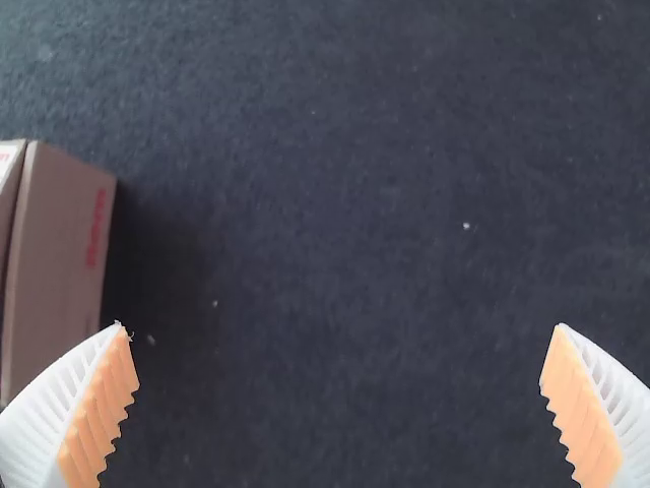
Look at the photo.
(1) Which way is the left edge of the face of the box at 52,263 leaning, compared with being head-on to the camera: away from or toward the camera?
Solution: Toward
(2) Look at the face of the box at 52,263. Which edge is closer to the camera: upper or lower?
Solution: Upper
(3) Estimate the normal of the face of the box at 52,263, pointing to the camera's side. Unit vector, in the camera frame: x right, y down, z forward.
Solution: [0.99, 0.09, -0.11]
